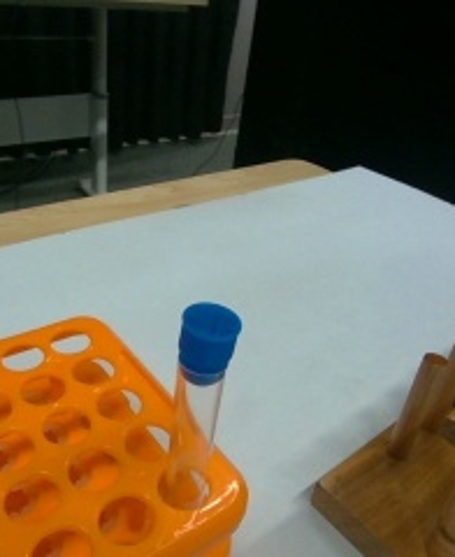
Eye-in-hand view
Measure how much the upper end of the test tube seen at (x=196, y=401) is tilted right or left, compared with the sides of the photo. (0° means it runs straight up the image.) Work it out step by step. Ends: upper (x=211, y=303); lower (x=181, y=508)
Result: 8 degrees right.
